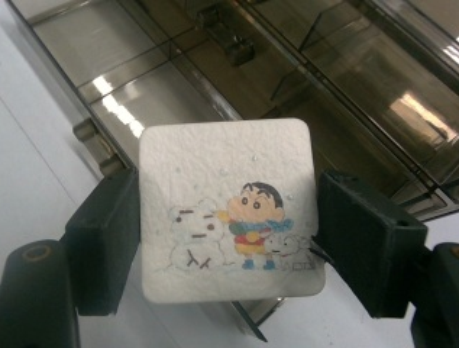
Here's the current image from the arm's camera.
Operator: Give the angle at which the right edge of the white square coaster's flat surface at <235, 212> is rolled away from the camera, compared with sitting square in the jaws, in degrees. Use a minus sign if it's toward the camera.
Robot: -1
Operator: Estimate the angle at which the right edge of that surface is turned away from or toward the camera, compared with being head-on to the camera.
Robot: 5° away.
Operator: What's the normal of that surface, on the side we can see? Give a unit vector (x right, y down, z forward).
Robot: (0.07, -0.13, -0.99)
